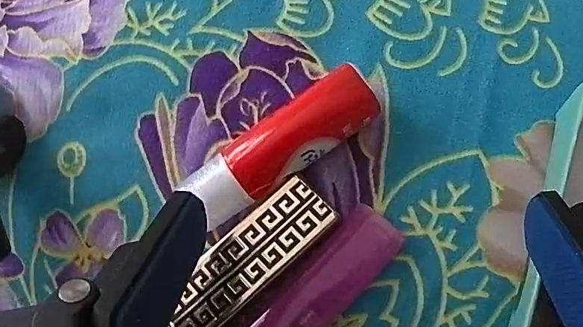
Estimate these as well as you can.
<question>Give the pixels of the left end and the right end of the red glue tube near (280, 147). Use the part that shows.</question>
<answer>(191, 209) and (369, 86)</answer>
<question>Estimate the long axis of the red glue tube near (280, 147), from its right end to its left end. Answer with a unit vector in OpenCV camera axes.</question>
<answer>(-0.82, 0.57, 0.06)</answer>
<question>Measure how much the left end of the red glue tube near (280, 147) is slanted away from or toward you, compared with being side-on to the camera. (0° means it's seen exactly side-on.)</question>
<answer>Away from me by 3°</answer>
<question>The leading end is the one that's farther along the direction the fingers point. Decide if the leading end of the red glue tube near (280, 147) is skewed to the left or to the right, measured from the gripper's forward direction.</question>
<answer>To the right</answer>
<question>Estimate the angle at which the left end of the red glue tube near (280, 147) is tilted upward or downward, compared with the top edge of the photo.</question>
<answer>Downward by 35°</answer>
